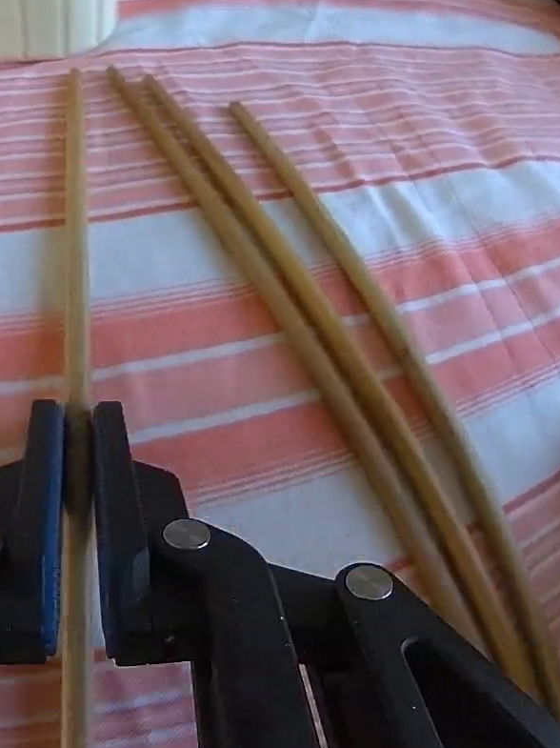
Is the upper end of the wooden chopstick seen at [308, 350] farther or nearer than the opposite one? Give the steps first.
Ends: upper [110, 67]; lower [469, 648]
Axis, lower to upper (right, down, forward): [-0.51, -0.83, 0.23]
Result: Farther
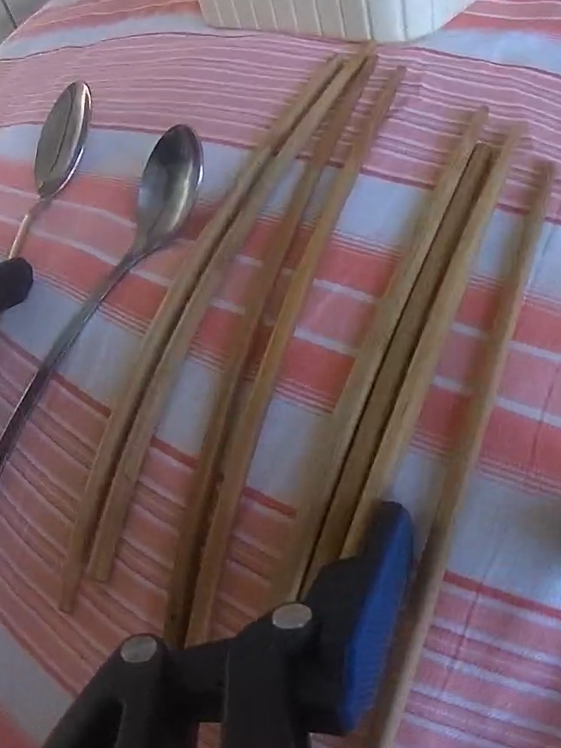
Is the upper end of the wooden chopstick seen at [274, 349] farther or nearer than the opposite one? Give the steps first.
Ends: upper [403, 68]; lower [195, 645]
Axis, lower to upper (right, down, forward): [0.32, -0.90, 0.30]
Result: Farther
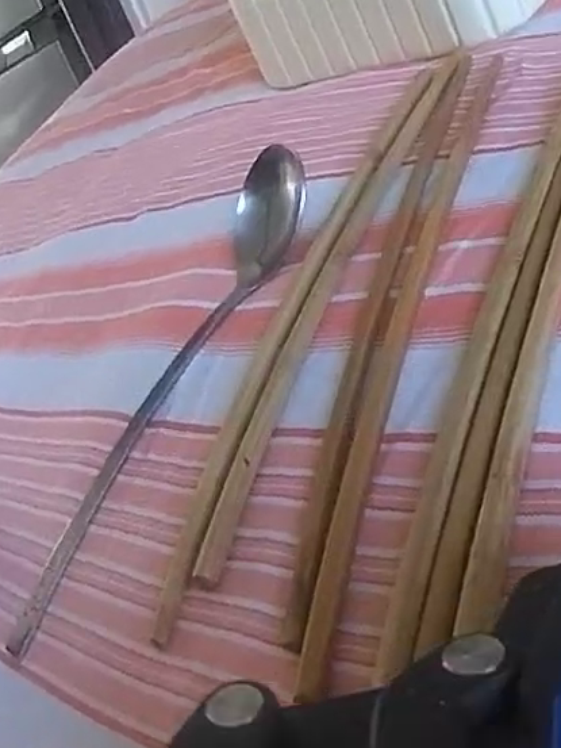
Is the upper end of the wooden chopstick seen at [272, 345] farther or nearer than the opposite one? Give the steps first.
Ends: upper [433, 65]; lower [155, 643]
Axis, lower to upper (right, down, forward): [0.38, -0.75, 0.54]
Result: Farther
